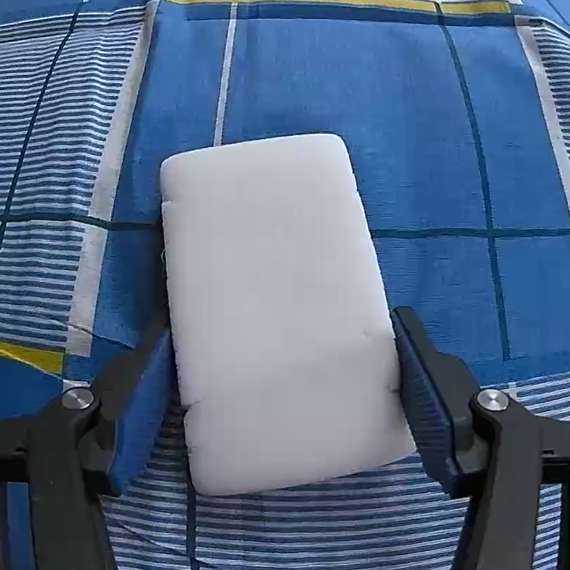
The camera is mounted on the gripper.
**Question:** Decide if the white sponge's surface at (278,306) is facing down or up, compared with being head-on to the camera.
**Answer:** Up.

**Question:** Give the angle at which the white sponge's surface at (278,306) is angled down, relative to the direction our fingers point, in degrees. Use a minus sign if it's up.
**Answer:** -40

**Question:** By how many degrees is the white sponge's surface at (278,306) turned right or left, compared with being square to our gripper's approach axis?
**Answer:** 2° right.

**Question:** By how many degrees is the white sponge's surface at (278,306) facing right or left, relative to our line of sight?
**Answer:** 1° right.

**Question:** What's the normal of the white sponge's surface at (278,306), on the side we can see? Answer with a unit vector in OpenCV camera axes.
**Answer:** [0.04, -0.23, -0.97]

